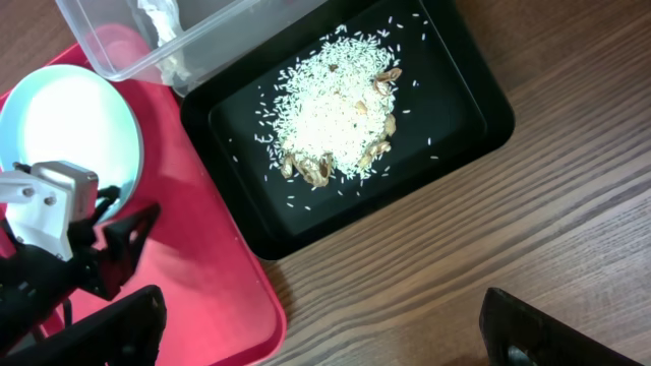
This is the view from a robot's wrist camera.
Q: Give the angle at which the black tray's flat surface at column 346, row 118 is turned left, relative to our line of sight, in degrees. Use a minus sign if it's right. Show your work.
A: Normal (right, down, forward): x=-0.15, y=0.10, z=-0.98
Result: 5
